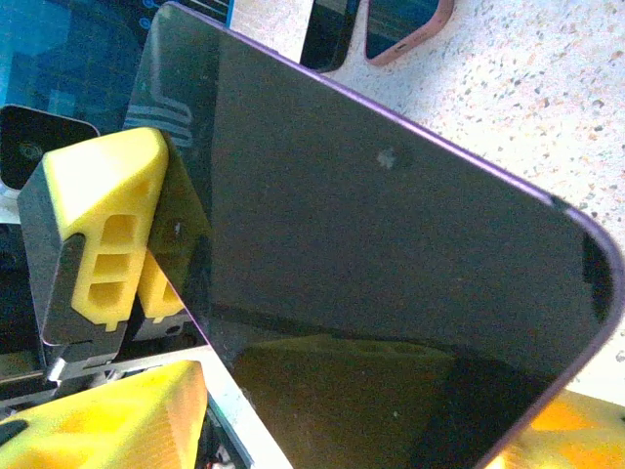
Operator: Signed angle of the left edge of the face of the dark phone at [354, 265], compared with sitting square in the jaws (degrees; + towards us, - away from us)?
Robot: -41
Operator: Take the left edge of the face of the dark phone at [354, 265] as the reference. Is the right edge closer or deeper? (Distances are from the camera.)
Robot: Closer
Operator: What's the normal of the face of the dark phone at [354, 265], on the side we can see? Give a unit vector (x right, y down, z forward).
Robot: [-0.67, 0.02, -0.74]
